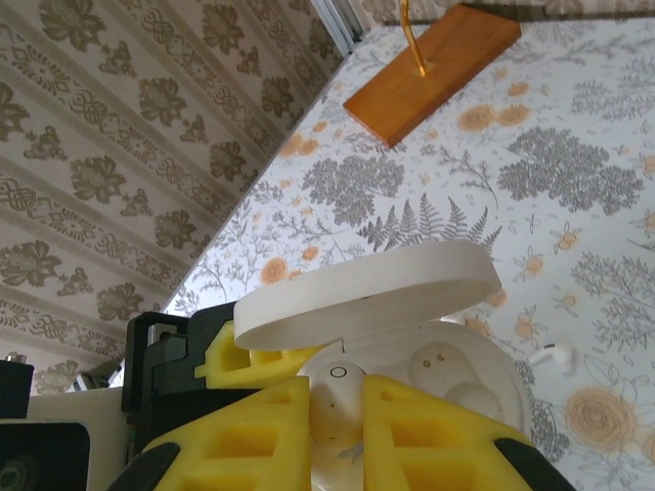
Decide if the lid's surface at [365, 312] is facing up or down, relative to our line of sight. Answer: down
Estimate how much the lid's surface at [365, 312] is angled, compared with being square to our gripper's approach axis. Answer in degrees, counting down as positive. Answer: 42
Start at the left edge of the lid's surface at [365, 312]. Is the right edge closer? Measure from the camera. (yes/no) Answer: no
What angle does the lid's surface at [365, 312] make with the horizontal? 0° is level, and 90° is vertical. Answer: 77°
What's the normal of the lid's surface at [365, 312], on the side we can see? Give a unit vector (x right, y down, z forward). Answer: x=0.15, y=0.91, z=-0.39
